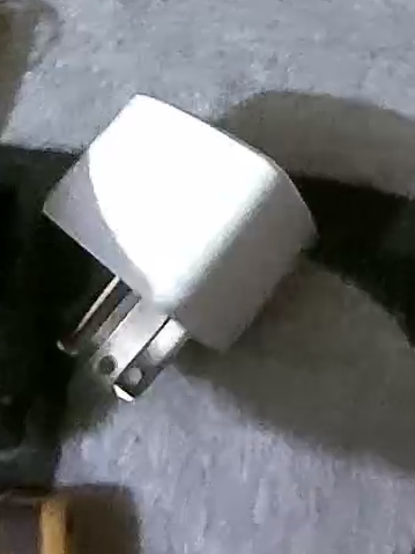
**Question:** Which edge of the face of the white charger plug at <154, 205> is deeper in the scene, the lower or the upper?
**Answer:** The upper edge

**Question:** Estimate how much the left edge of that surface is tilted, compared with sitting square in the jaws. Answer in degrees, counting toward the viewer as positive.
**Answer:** -20

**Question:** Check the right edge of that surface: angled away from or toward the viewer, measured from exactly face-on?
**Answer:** Toward the viewer

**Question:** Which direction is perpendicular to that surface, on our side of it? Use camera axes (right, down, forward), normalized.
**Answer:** [-0.35, -0.19, -0.92]

